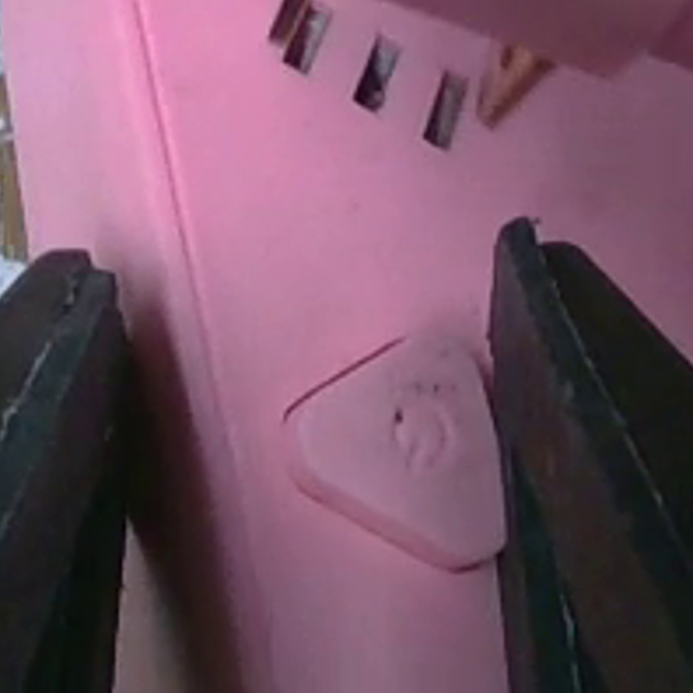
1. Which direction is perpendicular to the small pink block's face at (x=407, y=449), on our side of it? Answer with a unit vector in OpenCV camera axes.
[0.35, -0.15, -0.92]
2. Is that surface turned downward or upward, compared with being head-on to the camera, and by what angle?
6 deg upward.
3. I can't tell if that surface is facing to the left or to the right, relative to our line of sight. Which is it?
To the right.
